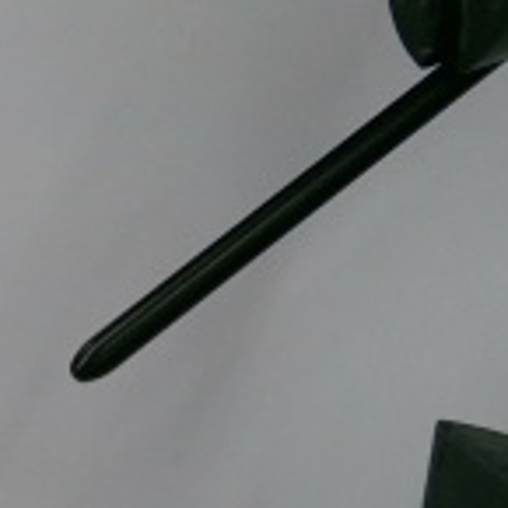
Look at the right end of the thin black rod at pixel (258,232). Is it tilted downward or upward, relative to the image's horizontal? up
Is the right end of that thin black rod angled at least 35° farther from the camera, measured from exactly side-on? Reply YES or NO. NO
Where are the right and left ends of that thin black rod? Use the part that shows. (484,53) and (75,377)
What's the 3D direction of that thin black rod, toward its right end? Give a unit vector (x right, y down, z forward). [0.74, -0.59, 0.31]
